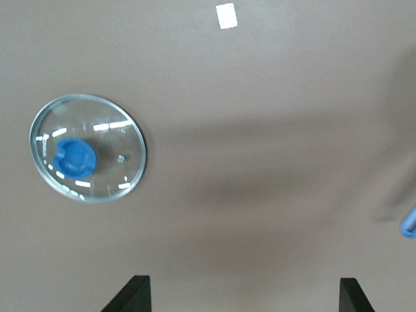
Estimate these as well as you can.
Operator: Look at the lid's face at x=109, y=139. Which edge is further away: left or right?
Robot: the left edge
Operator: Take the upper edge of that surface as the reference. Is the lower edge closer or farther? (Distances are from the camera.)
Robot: farther
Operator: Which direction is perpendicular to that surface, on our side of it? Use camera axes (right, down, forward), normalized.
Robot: [-0.13, 0.28, -0.95]
